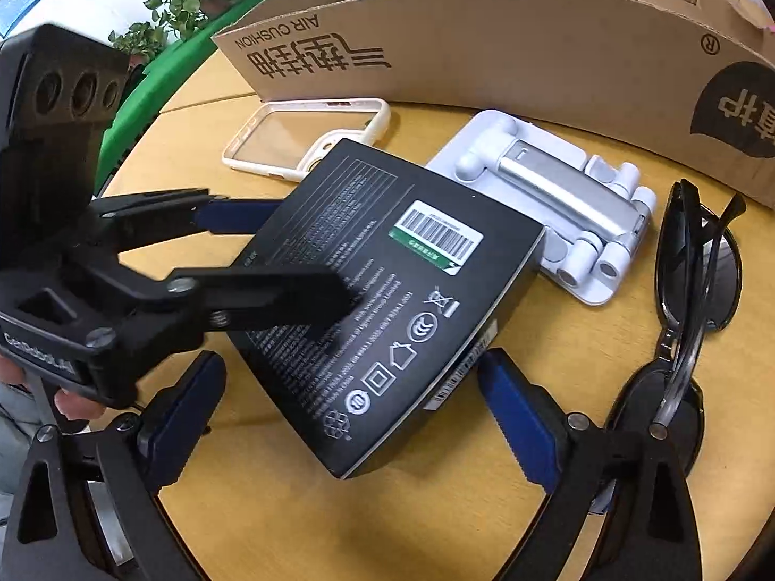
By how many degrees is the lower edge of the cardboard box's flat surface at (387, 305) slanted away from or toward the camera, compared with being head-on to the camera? toward the camera by 17 degrees
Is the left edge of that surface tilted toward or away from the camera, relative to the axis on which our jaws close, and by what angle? away from the camera by 24 degrees
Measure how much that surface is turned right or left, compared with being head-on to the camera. left by 19 degrees
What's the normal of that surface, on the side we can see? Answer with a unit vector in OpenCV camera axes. x=-0.31, y=-0.32, z=-0.90
